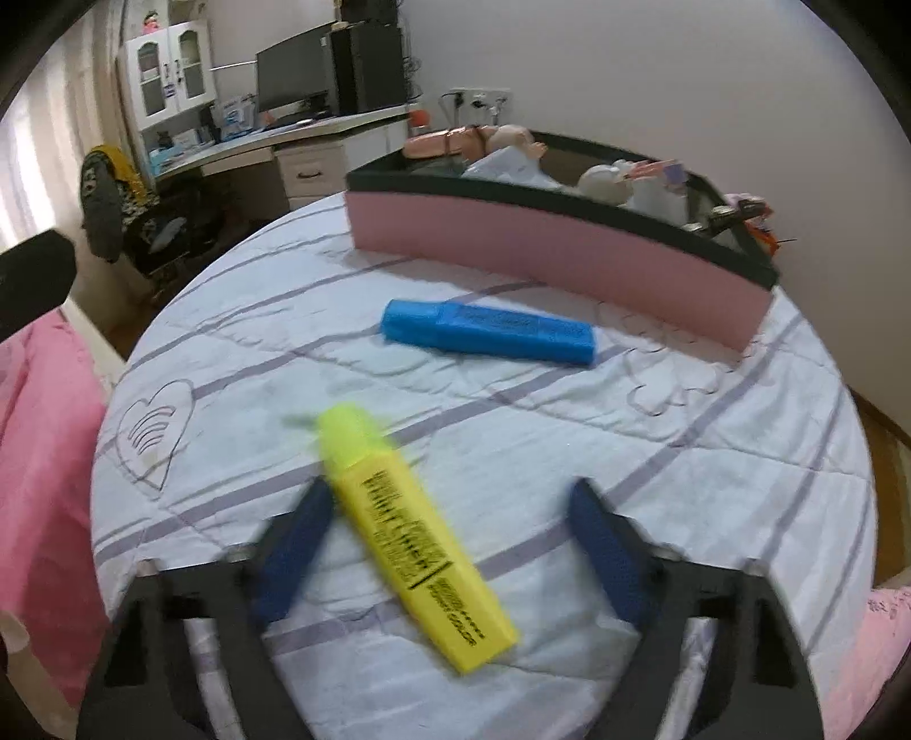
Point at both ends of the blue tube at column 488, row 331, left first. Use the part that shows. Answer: column 381, row 320 and column 595, row 347
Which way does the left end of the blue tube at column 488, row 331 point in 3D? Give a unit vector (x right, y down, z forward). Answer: x=-0.99, y=-0.13, z=0.10
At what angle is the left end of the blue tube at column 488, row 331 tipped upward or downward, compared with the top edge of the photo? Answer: Upward by 7°.
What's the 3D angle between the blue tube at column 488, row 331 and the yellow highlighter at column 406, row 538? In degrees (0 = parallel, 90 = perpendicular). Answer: 45°.
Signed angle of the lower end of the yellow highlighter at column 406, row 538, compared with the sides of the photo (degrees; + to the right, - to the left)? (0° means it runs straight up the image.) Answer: 34
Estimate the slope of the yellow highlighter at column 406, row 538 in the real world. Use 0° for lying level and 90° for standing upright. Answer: 3°.
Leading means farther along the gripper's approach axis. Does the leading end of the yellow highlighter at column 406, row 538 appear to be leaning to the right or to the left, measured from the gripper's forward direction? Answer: To the left.
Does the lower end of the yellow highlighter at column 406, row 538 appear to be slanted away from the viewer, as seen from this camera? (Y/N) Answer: N
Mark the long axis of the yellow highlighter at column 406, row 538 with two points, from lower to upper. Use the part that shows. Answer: column 495, row 656 and column 328, row 410
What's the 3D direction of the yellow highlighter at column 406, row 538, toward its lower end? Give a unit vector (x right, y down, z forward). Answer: x=0.58, y=0.64, z=-0.51
